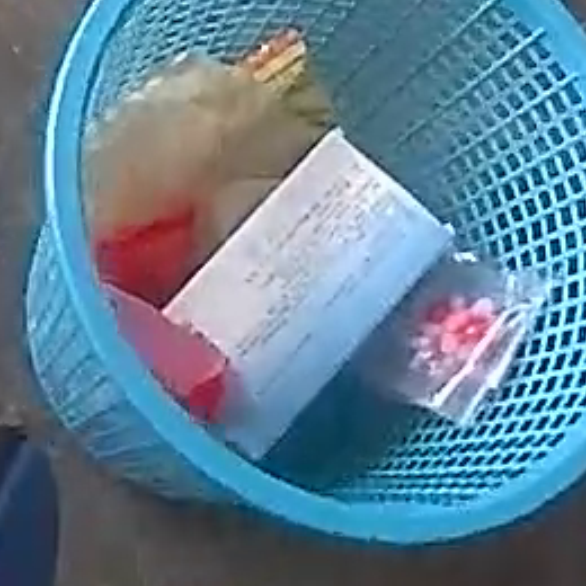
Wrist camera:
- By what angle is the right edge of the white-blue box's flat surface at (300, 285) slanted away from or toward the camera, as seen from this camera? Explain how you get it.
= Normal (right, down, forward): (0.09, -0.05, -0.99)
Result: 6° away from the camera.
